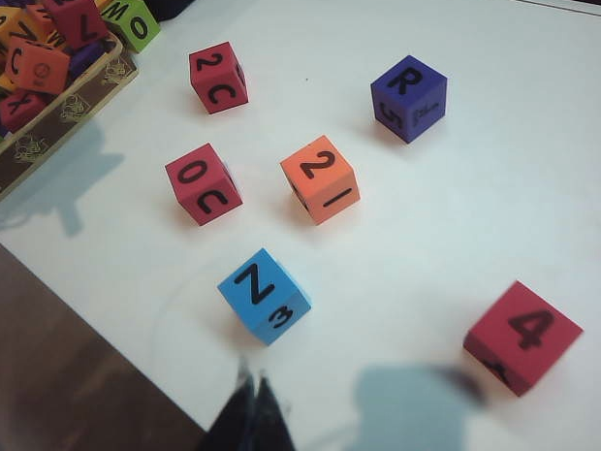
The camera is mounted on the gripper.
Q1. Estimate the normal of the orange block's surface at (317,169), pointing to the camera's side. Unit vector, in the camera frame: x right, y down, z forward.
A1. (-0.24, -0.46, -0.85)

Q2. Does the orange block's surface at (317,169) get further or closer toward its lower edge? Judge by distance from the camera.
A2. closer

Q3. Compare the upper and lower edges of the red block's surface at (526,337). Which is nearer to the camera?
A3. lower

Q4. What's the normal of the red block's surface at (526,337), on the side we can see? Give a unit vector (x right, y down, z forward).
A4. (-0.24, -0.47, -0.85)

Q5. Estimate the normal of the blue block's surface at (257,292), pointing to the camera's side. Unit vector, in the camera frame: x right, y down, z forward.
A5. (-0.22, -0.46, -0.86)

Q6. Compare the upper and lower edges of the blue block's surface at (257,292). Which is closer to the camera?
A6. lower

